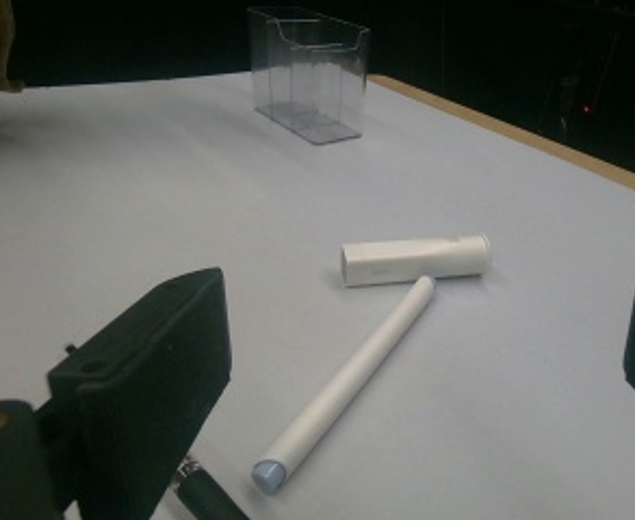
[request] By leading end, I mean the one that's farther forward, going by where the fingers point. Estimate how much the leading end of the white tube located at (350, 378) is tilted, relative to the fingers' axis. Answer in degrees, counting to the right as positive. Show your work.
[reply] Ends: upper (434, 281); lower (257, 485)
Axis, lower to upper (right, down, forward): x=0.59, y=-0.43, z=0.68
Fingers: x=0.11, y=-0.29, z=0.95
Result: 31
